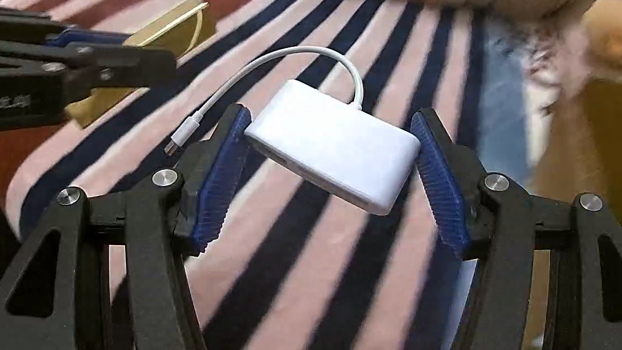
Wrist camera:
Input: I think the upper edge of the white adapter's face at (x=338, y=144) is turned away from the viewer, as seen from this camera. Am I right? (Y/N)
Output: Y
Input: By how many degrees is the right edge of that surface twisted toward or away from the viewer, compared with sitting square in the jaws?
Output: 0°.
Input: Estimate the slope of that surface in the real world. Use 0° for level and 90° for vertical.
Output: 16°.
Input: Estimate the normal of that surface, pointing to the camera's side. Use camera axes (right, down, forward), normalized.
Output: [-0.03, -0.34, -0.94]
